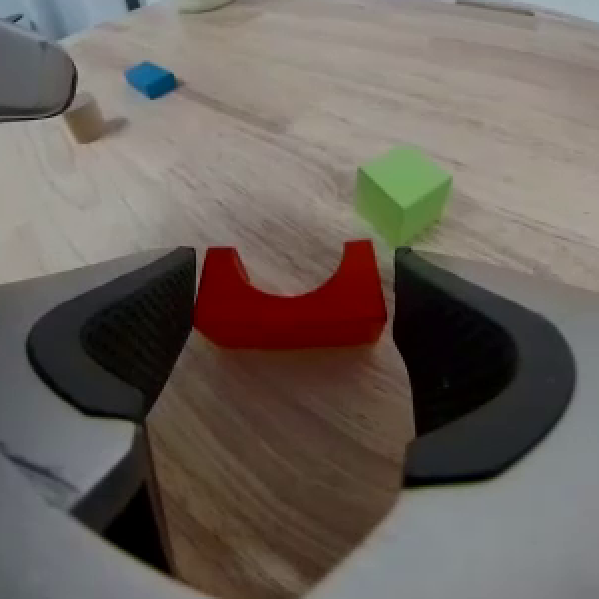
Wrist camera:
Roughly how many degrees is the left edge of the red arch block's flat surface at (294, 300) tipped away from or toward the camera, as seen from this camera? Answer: 7° away from the camera
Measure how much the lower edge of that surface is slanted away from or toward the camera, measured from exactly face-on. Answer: 19° toward the camera
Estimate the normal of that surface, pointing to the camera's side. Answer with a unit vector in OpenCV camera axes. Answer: x=-0.11, y=-0.32, z=-0.94
